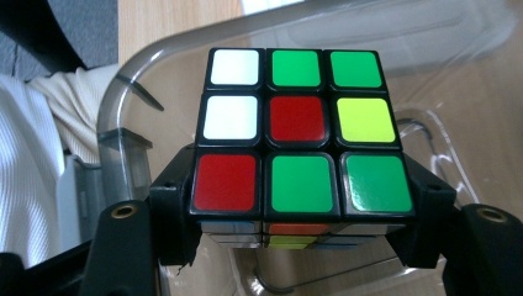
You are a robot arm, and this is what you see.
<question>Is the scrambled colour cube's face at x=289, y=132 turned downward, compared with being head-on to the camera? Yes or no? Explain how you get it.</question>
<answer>Normal (right, down, forward): x=0.00, y=-0.46, z=-0.89
Result: no</answer>
